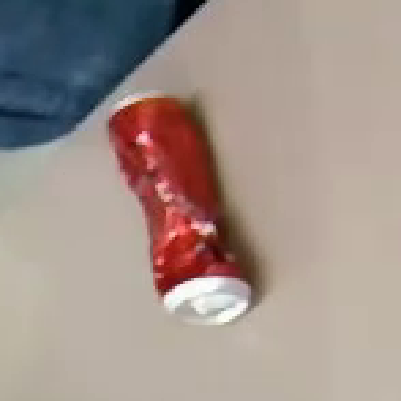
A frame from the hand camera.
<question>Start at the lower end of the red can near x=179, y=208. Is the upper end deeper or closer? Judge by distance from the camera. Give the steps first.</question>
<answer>Ends: upper x=146, y=93; lower x=207, y=326
Axis, lower to upper (right, down, forward): [-0.22, -0.90, 0.37]
Result: deeper</answer>
